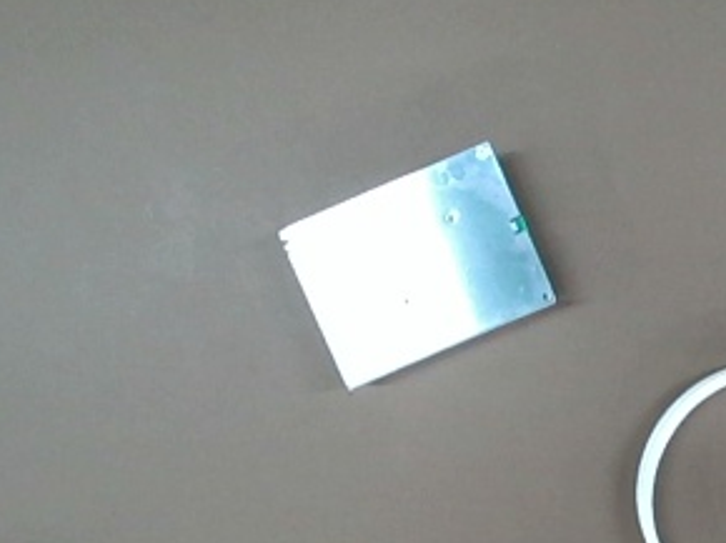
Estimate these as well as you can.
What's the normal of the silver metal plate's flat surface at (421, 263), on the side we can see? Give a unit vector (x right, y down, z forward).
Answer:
[-0.19, 0.00, -0.98]
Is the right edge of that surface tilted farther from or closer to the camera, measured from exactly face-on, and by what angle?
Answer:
Closer to the camera by 8°
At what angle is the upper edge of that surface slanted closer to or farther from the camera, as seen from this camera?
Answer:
0°
